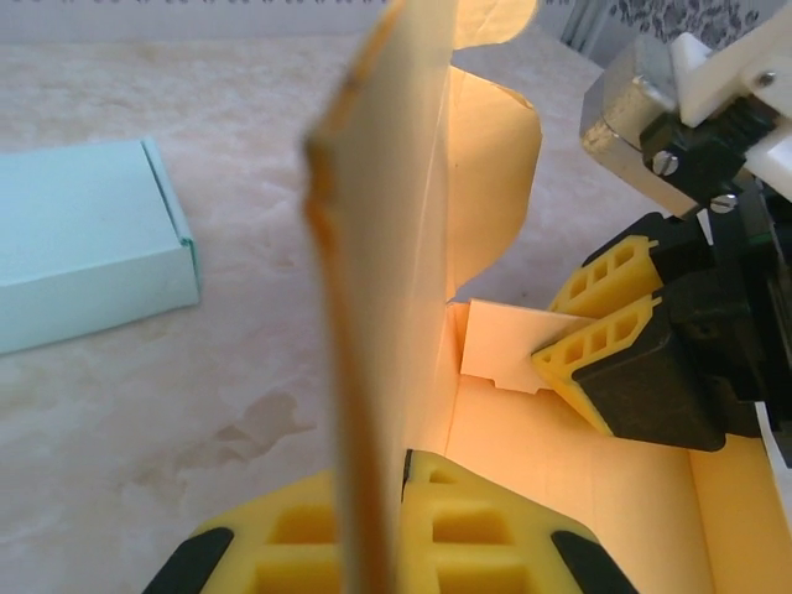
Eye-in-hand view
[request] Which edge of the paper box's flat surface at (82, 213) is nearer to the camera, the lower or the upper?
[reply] the lower edge
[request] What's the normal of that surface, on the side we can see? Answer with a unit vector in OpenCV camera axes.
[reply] [0.20, -0.66, -0.73]
